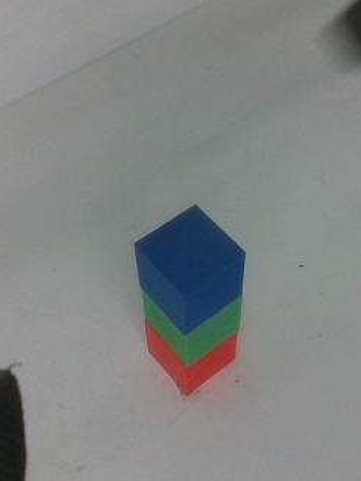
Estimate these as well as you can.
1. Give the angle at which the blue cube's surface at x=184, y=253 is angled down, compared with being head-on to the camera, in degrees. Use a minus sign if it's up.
-29
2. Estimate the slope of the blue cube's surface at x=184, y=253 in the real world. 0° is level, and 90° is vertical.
7°.
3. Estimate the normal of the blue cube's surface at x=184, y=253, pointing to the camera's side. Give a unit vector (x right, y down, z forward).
x=0.01, y=-0.51, z=-0.86
